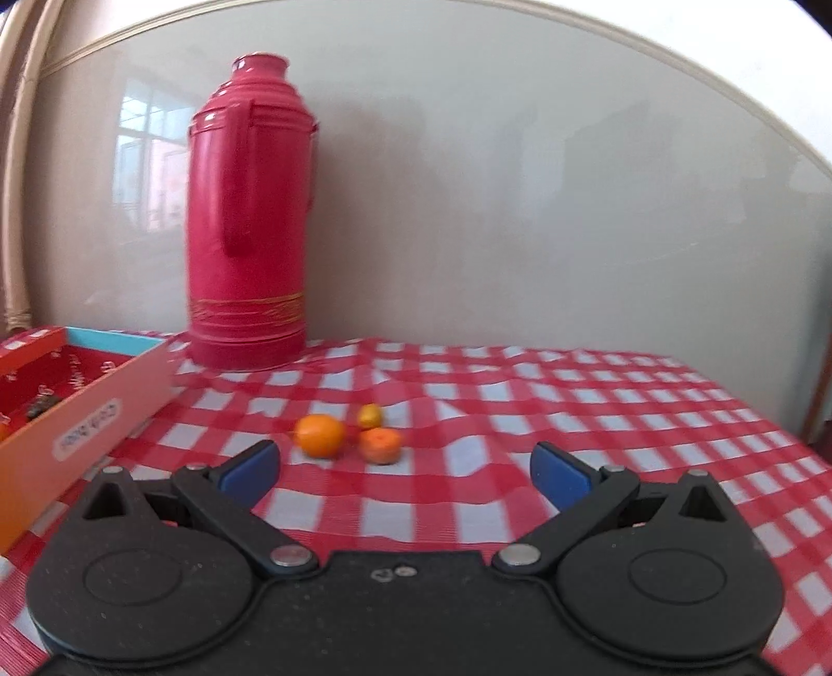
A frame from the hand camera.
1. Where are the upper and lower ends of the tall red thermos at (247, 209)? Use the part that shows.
(261, 52) and (252, 369)
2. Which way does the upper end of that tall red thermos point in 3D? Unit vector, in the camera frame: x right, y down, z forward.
x=0.08, y=-0.94, z=-0.32
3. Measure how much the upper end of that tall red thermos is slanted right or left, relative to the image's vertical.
Right by 2 degrees
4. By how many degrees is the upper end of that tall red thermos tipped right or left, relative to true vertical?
0 degrees
